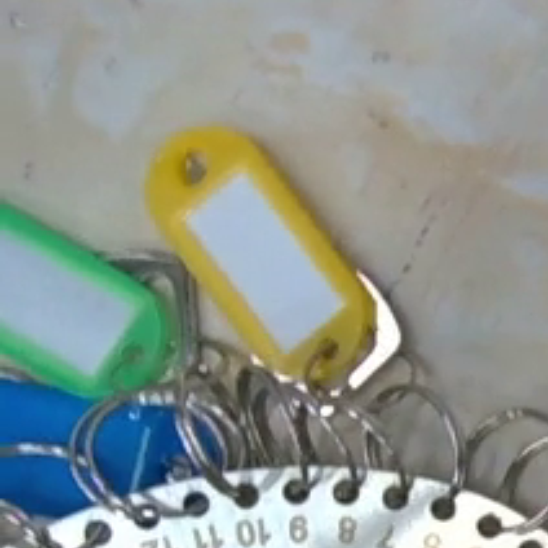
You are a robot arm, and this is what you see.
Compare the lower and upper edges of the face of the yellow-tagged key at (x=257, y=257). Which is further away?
upper
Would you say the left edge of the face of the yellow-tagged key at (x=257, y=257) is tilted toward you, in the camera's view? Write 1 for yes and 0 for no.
0
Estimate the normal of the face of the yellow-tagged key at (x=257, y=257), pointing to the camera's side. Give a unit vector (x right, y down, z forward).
x=-0.45, y=-0.18, z=-0.87
